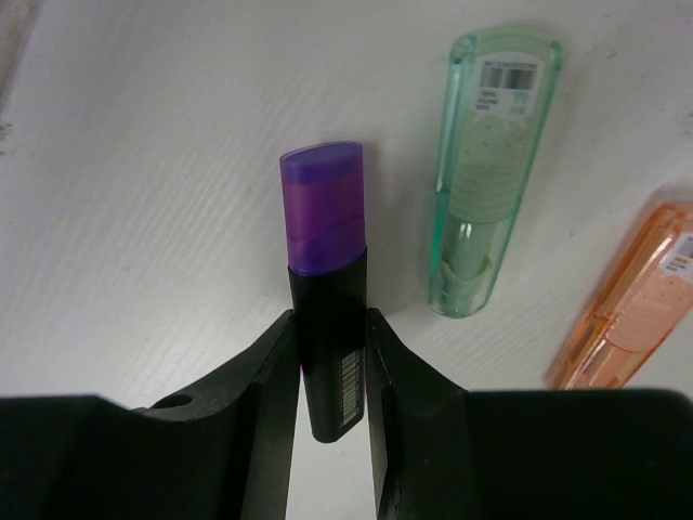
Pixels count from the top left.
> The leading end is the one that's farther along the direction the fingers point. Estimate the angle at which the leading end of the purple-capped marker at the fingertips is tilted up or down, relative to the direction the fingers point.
up by 69 degrees
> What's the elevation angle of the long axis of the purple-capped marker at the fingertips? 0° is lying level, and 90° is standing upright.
1 degree
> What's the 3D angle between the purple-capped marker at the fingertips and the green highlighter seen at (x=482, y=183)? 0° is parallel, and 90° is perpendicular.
4 degrees
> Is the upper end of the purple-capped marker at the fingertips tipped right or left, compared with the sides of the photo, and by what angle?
left by 4 degrees
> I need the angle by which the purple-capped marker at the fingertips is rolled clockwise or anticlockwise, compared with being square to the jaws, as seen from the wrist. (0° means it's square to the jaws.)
anticlockwise by 1 degree
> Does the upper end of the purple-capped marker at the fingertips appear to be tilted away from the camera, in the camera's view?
no
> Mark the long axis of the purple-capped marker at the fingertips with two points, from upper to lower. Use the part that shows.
(x=318, y=143) and (x=337, y=441)
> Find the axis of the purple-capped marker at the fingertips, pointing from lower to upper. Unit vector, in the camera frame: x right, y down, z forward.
(-0.03, -0.88, -0.47)
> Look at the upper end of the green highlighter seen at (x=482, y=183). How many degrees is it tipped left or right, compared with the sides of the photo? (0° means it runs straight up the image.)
right by 11 degrees
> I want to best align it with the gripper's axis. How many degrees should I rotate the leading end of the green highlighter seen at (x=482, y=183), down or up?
turn it down by 70 degrees
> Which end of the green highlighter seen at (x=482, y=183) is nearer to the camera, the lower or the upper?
upper
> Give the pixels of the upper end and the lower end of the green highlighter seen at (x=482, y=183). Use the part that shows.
(x=511, y=28) and (x=456, y=318)
